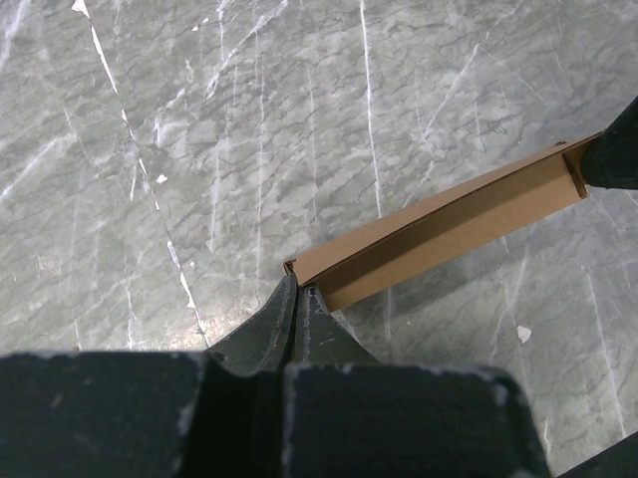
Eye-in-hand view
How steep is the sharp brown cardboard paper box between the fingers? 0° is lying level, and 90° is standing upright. 1°
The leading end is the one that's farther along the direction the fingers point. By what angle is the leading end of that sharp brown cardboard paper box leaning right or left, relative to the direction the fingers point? 66° right
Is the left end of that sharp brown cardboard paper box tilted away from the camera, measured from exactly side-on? no
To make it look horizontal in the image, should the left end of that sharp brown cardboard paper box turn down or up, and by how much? turn it 25° up
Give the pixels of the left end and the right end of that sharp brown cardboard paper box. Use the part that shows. <297, 295> and <607, 152>
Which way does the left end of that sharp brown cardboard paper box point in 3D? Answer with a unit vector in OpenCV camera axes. x=-0.91, y=0.40, z=-0.15
